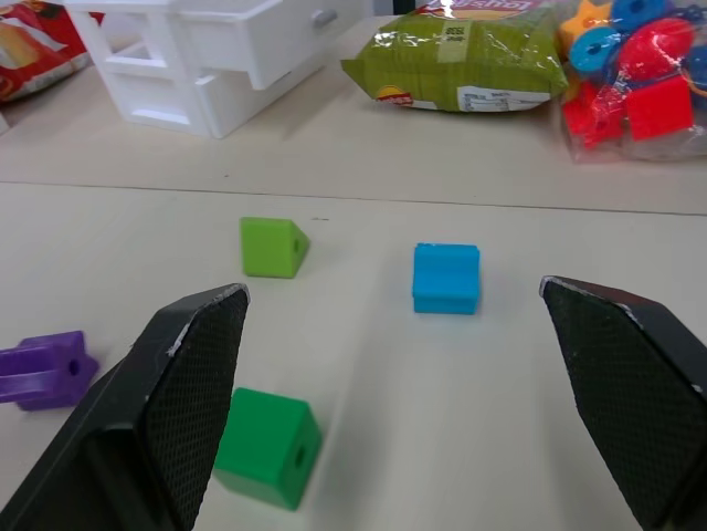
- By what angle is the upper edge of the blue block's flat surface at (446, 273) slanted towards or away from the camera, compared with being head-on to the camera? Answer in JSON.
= {"direction": "away", "degrees": 11}
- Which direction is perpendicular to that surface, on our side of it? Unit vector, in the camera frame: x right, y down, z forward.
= x=-0.21, y=-0.21, z=-0.95
